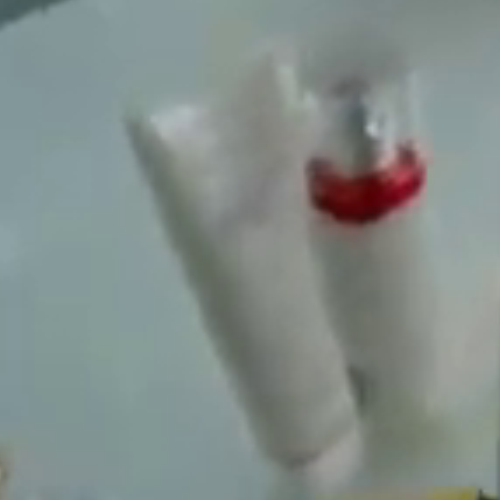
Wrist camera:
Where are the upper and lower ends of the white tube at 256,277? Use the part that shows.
205,75 and 324,475
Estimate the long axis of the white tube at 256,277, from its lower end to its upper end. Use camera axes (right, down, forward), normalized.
[-0.24, -0.83, -0.51]
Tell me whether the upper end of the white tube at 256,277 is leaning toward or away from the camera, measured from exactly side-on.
toward the camera
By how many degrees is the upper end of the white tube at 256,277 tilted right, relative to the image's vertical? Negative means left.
-17
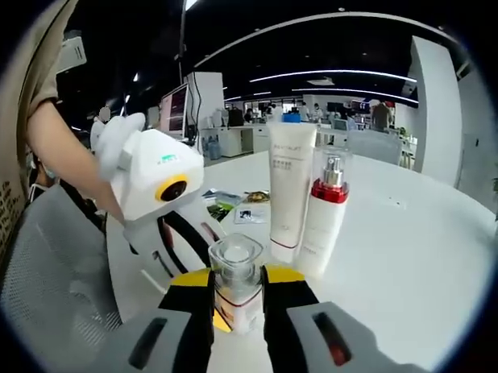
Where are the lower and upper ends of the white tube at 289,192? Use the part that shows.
282,262 and 290,121
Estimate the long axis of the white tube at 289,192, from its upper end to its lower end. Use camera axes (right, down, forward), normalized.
[0.03, 0.95, 0.32]
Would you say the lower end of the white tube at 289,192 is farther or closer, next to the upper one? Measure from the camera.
farther
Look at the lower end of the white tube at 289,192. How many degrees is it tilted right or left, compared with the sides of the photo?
left by 3°
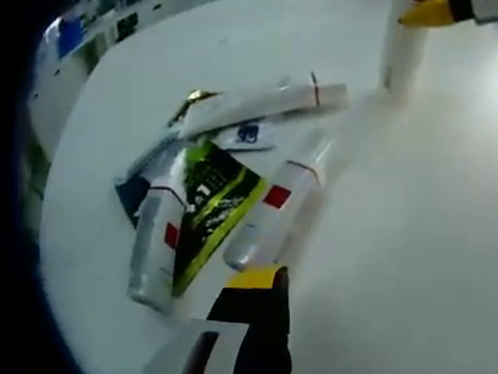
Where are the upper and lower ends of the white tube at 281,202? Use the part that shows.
330,135 and 238,272
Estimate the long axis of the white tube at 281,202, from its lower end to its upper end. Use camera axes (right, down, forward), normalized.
[0.60, -0.71, 0.36]
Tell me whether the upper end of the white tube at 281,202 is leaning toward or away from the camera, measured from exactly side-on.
away from the camera
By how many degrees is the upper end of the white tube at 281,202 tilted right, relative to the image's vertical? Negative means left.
34
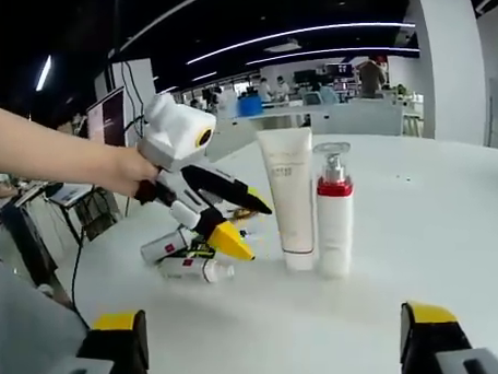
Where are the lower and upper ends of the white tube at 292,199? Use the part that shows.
299,270 and 283,128
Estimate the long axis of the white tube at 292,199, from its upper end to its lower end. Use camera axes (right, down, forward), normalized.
[0.17, 0.93, 0.31]
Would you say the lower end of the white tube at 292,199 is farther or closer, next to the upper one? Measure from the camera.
farther
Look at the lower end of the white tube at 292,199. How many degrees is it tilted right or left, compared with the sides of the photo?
right by 6°
